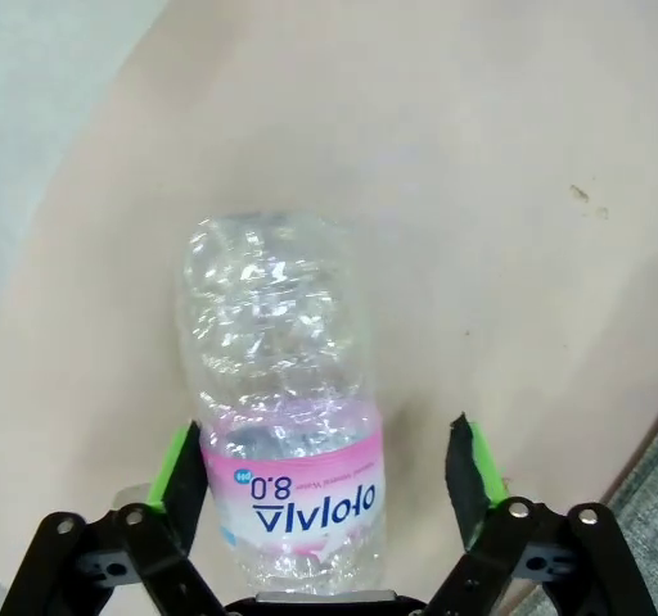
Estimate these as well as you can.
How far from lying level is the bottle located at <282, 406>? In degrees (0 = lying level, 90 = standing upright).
13 deg
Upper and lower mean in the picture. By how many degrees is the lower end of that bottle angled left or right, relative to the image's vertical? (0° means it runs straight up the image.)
12 deg right
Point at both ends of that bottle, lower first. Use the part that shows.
<327, 600> and <242, 212>
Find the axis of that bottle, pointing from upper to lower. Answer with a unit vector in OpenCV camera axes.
[0.21, 0.98, -0.04]
